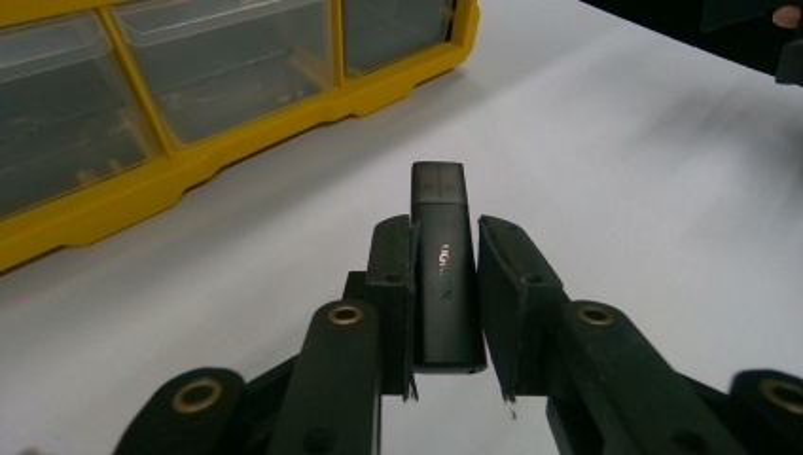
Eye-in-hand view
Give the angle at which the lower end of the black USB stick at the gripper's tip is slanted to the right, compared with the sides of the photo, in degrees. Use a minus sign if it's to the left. 3
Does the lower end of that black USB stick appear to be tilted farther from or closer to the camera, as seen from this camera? Closer.
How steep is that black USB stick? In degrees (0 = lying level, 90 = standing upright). 8°.
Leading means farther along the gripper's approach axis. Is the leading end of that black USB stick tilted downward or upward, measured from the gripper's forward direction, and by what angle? Up by 41°.
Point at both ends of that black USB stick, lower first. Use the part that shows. (452, 373) and (439, 161)
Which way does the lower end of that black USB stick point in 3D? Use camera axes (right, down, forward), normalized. x=0.00, y=0.85, z=-0.53
